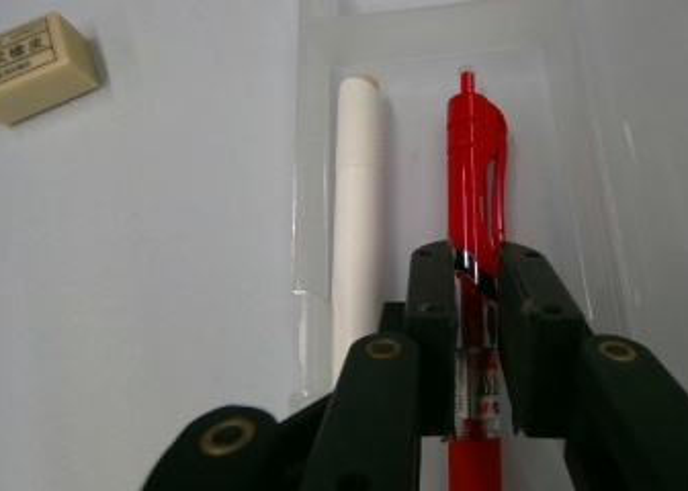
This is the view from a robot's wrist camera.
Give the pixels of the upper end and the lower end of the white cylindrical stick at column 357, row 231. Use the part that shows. column 365, row 76 and column 350, row 383
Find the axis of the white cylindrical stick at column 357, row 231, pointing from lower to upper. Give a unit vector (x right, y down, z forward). [0.05, -0.96, 0.26]
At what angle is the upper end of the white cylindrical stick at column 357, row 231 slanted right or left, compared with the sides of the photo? Right by 3 degrees.
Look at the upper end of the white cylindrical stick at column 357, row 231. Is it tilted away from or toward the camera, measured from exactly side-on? Away from the camera.
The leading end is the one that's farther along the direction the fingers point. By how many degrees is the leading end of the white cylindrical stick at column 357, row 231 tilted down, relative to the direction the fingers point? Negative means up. -57
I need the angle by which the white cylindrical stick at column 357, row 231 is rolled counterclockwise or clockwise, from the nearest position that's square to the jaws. 0 degrees.
